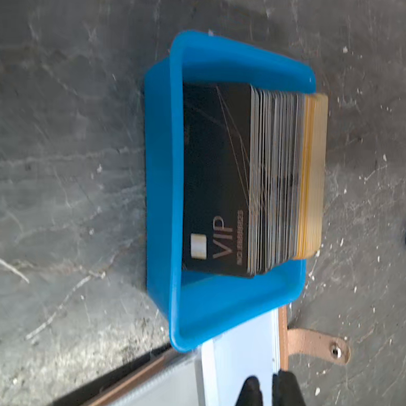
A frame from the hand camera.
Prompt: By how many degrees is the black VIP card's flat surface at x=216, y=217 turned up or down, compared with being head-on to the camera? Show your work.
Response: Normal (right, down, forward): [-0.46, 0.13, -0.88]
Result: 10° down.

